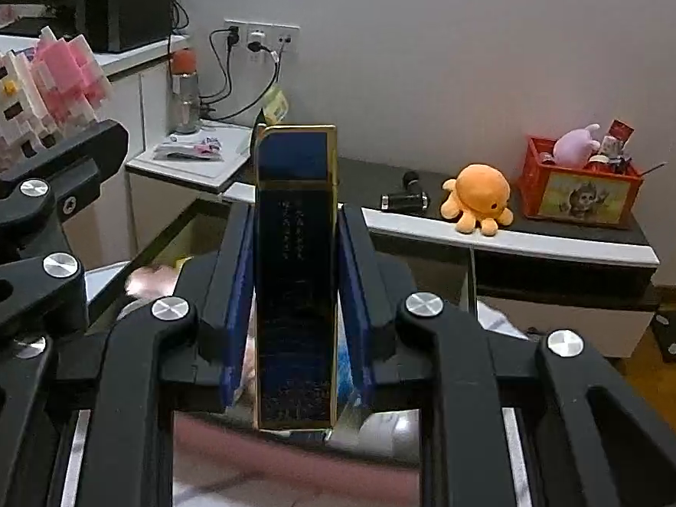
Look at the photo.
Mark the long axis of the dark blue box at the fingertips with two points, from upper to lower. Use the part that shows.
(297, 125) and (293, 431)
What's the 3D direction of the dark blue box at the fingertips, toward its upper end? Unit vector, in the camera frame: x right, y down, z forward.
(0.00, -1.00, -0.10)
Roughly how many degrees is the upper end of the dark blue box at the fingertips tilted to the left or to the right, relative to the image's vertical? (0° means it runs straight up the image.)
right by 1°
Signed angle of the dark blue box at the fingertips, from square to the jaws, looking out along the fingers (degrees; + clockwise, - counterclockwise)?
1
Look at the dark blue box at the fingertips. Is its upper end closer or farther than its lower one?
closer
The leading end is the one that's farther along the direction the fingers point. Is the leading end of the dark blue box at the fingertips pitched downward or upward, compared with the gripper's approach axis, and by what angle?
up by 62°
